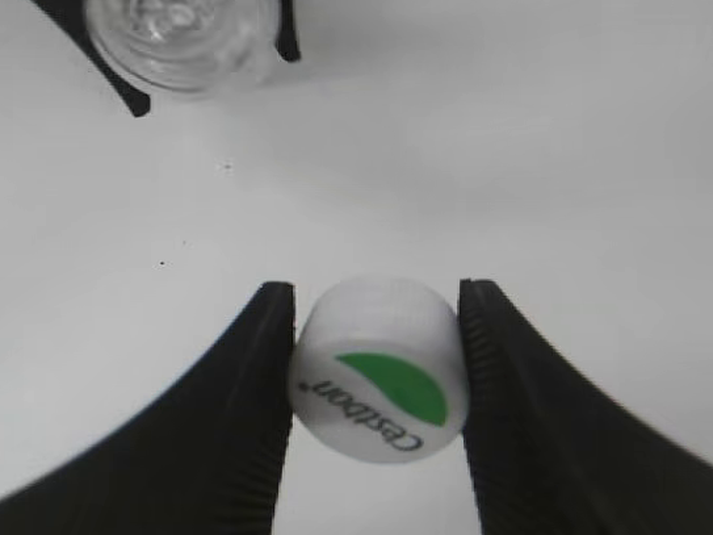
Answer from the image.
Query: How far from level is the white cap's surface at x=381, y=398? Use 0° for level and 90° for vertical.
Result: 25°
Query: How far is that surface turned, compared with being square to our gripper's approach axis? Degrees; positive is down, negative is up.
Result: 2
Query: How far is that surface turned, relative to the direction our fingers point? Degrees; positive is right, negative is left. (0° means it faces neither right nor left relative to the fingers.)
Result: -8
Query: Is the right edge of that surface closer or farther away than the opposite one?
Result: Closer
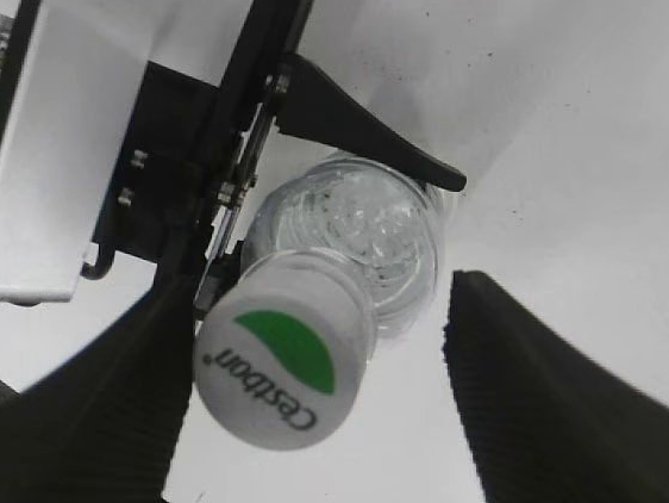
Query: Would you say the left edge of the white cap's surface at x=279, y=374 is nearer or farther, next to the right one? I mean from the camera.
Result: Farther
